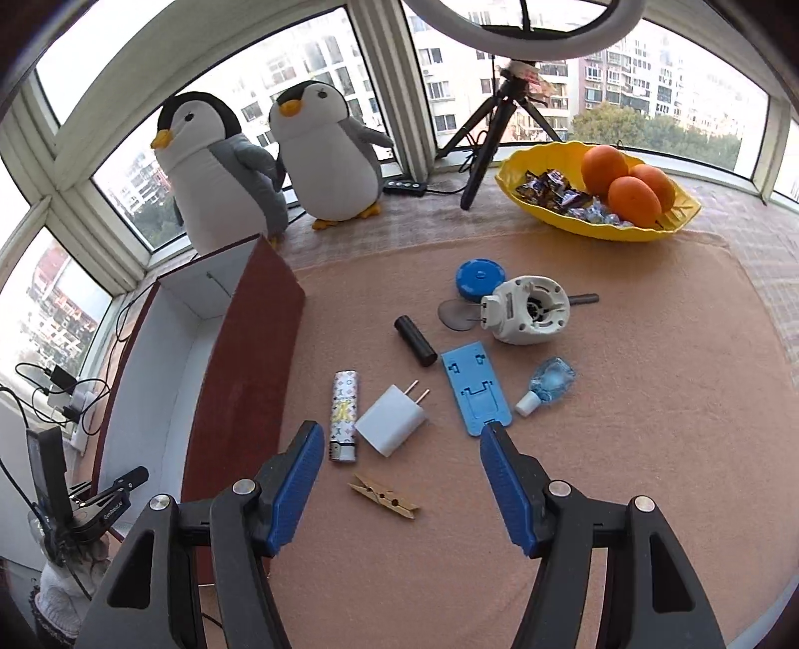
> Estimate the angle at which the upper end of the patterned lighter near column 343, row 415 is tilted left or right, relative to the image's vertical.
Right by 3 degrees.
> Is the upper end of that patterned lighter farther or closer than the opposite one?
Farther.
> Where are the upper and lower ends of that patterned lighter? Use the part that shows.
column 346, row 369 and column 341, row 462
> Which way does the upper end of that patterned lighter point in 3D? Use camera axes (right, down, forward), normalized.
(-0.02, -0.83, 0.56)
